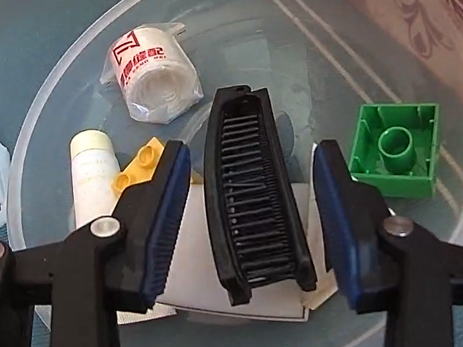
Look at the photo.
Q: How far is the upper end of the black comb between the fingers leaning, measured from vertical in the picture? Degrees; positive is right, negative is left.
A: -6
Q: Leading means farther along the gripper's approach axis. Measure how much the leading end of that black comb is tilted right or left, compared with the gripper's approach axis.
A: left by 5°
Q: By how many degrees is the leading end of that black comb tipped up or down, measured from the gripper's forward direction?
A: up by 11°
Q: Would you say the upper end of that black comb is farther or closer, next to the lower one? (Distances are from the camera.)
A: farther
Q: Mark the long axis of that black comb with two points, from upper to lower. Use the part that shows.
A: x=239, y=85 and x=263, y=301
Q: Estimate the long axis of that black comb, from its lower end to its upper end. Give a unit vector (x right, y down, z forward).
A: [-0.04, -0.69, 0.72]
